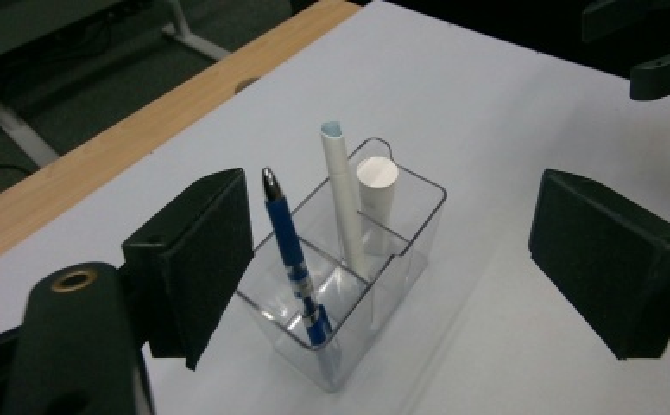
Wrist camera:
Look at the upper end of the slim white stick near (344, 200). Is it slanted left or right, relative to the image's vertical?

Left.

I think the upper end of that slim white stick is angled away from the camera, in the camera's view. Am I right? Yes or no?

No.

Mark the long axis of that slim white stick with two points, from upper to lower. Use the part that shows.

(330, 121) and (359, 279)

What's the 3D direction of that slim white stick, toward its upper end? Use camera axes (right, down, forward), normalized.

[-0.18, -0.89, -0.41]

